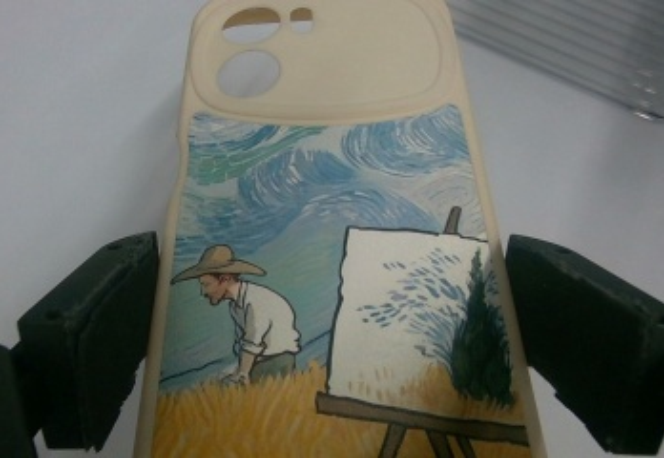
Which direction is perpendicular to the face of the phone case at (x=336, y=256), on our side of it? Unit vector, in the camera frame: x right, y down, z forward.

(0.09, -0.41, -0.91)

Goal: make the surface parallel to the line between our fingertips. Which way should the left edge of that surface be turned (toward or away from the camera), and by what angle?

0°

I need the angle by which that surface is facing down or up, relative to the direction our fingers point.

42° up

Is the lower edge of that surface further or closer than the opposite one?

closer

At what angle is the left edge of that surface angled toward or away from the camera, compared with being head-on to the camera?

6° toward

